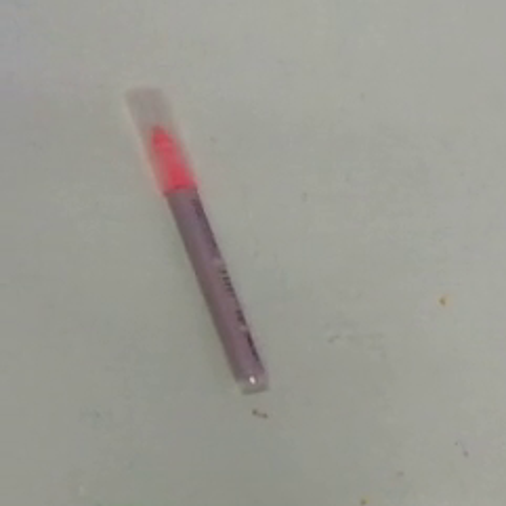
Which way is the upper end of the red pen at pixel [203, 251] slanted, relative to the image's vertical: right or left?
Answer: left
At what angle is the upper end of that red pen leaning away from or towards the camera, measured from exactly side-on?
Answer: away from the camera by 17°
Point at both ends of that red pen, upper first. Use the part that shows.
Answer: [142, 90] and [255, 391]
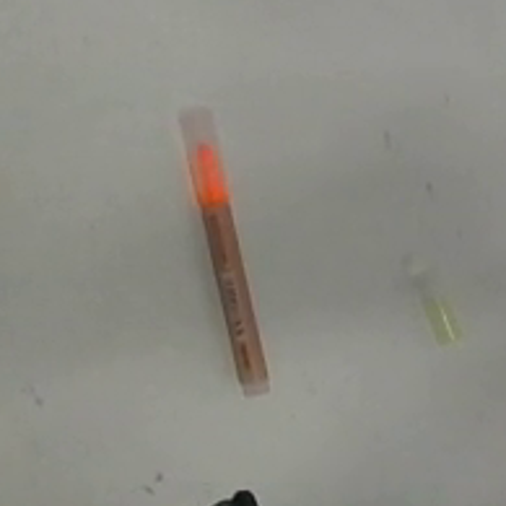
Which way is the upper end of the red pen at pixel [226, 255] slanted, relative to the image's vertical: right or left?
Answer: left
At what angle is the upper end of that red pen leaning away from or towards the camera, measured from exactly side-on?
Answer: away from the camera by 10°
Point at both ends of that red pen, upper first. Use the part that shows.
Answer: [191, 109] and [259, 393]
